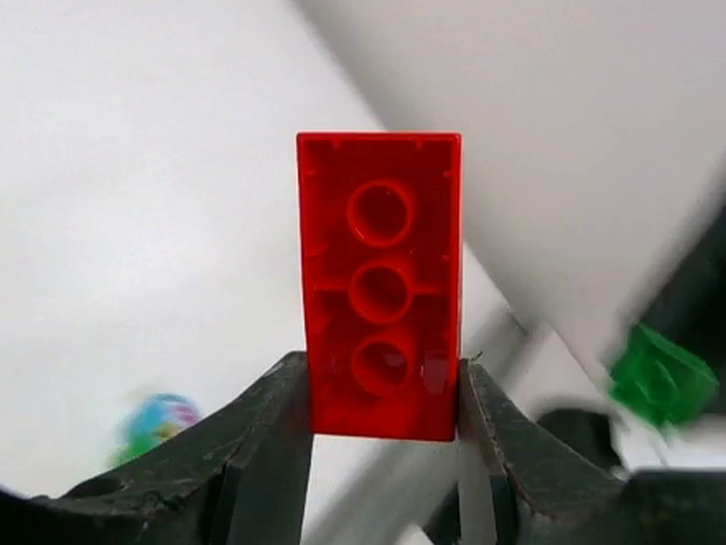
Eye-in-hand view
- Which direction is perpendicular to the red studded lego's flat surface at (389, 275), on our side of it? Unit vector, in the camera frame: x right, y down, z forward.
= x=-0.16, y=0.20, z=-0.97
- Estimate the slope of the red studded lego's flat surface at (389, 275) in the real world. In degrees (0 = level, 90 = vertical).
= 65 degrees
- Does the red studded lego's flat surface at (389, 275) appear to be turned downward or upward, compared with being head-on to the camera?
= downward
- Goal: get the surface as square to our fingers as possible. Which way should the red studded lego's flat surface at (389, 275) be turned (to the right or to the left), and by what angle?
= turn it 6 degrees to the right
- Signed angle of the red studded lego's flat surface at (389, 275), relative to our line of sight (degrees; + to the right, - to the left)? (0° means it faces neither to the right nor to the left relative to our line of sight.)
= -7
